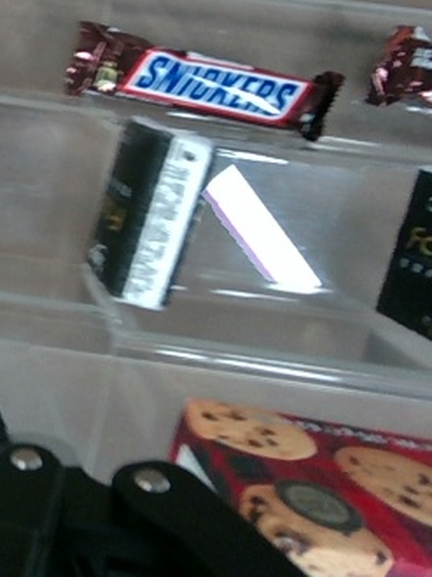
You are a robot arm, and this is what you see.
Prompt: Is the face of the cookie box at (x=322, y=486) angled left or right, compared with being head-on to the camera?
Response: Right

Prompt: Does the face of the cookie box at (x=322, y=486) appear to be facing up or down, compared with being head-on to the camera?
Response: Up

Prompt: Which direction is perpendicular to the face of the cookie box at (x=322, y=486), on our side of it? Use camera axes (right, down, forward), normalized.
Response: x=0.22, y=-0.94, z=-0.27

